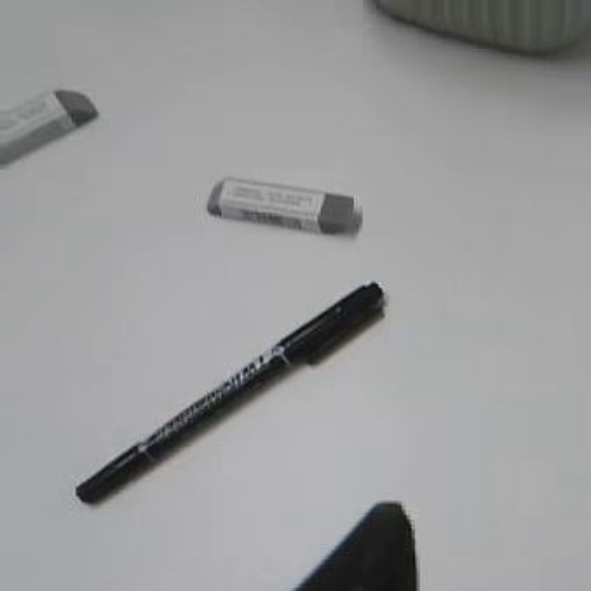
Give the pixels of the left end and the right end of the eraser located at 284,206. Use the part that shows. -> 208,193 and 354,218
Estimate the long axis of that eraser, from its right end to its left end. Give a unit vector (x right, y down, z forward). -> x=-0.94, y=-0.15, z=0.31
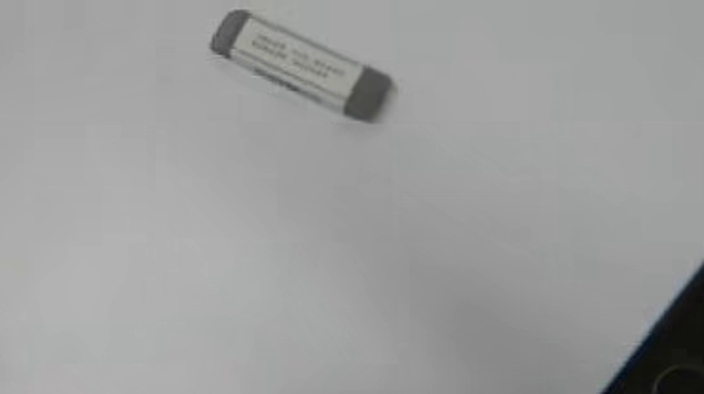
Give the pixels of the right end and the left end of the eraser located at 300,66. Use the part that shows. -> 384,102 and 217,29
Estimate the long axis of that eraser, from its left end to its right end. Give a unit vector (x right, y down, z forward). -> x=0.89, y=0.43, z=-0.15
